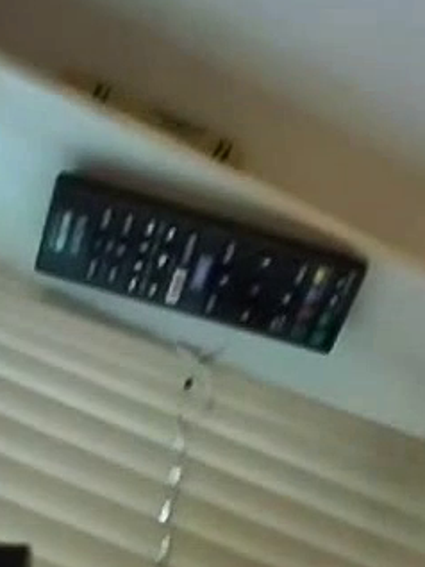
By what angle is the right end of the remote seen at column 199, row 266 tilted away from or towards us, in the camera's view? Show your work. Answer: Ends: right column 353, row 310; left column 46, row 223
Axis, left to right (right, down, forward): [0.96, 0.27, 0.11]
Result: Away by 6°
